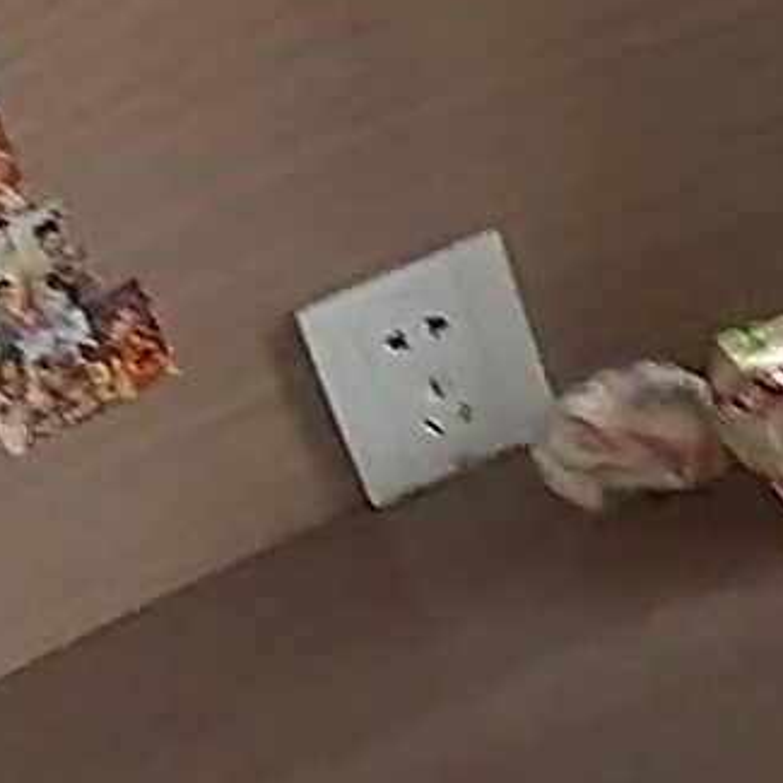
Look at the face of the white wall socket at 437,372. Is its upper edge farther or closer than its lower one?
closer
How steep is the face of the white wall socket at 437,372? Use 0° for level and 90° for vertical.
90 deg
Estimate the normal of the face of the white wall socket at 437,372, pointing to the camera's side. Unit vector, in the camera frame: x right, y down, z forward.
x=0.03, y=0.33, z=-0.94
